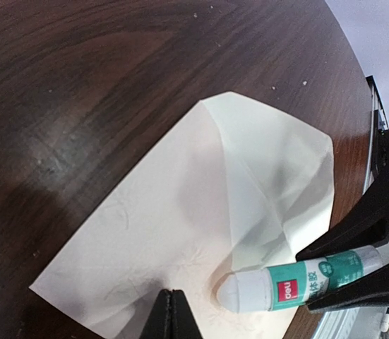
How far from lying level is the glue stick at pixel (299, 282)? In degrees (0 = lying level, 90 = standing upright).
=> 38 degrees
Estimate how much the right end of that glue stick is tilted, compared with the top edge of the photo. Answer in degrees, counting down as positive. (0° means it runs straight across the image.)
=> -15
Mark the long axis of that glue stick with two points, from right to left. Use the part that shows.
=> (380, 254) and (217, 299)
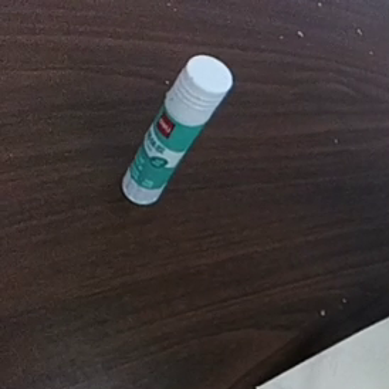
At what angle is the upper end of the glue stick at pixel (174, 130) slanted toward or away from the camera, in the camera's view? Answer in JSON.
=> {"direction": "toward", "degrees": 42}
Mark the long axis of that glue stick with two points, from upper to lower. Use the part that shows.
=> (220, 61) and (134, 202)
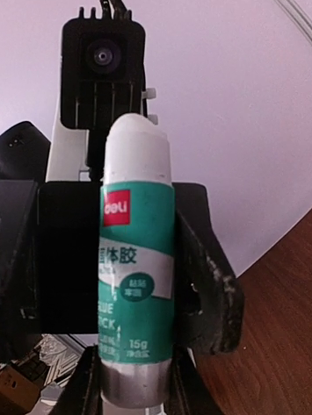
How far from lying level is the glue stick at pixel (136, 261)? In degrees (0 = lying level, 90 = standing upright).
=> 43 degrees
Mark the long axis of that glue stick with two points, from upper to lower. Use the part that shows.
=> (136, 114) and (135, 408)
